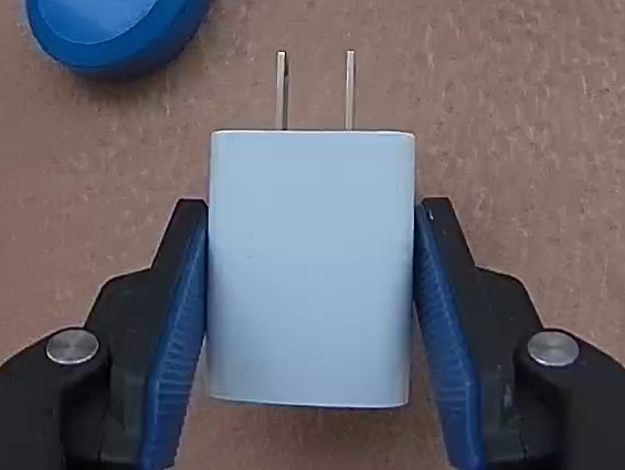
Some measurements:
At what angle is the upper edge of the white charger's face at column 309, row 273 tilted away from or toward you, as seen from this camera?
3° toward

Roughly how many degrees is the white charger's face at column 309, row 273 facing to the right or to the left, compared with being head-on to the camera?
7° left

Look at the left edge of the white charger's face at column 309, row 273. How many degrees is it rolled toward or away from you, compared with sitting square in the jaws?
7° away

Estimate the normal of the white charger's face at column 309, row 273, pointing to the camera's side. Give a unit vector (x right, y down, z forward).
x=-0.11, y=0.00, z=-0.99

